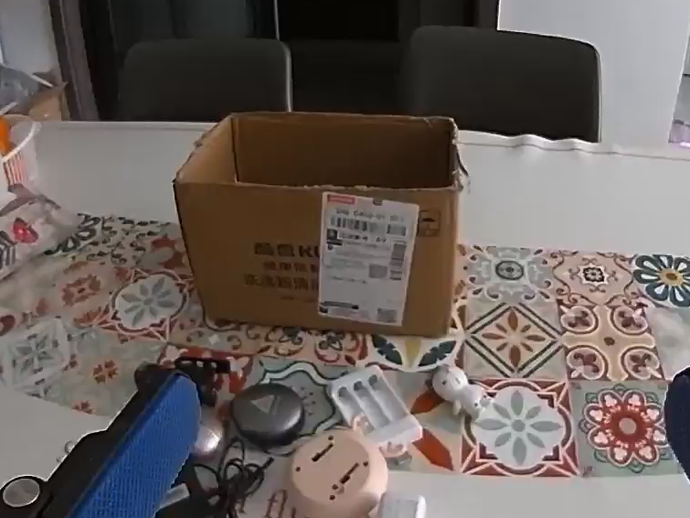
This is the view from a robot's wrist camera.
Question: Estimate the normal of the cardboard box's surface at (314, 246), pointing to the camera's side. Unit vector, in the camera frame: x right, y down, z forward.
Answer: x=-0.17, y=0.59, z=-0.79

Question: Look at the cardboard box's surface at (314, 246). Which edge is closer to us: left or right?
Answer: The right edge

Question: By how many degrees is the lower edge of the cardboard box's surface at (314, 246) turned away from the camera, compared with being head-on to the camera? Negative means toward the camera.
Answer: 36

